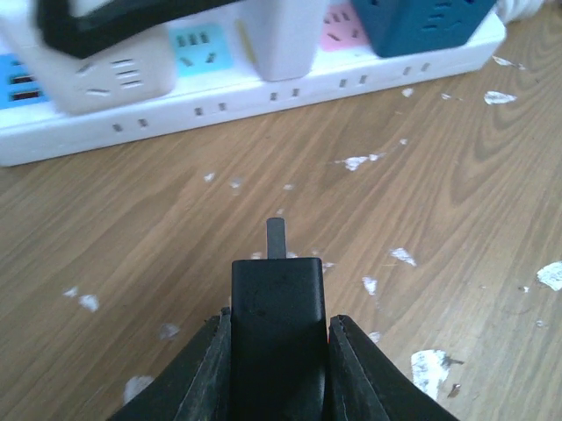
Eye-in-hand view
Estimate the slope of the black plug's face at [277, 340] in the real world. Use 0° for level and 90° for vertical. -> 4 deg
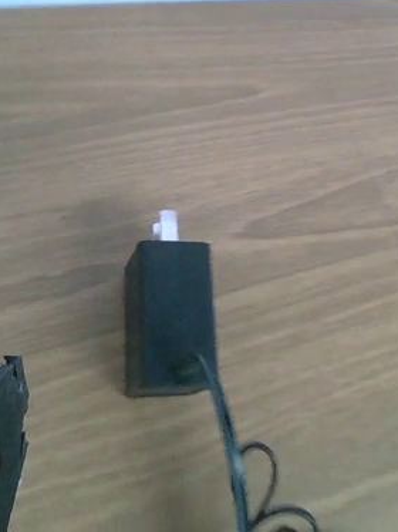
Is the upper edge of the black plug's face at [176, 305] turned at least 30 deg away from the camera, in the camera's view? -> No
